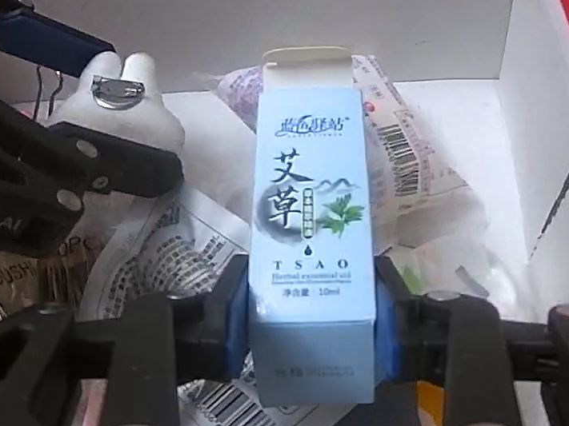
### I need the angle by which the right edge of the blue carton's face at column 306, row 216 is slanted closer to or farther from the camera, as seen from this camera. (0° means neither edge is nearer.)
Closer to the camera by 4 degrees.

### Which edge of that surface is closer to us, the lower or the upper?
The lower edge.

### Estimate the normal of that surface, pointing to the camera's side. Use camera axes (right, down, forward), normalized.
[-0.10, -0.48, -0.87]

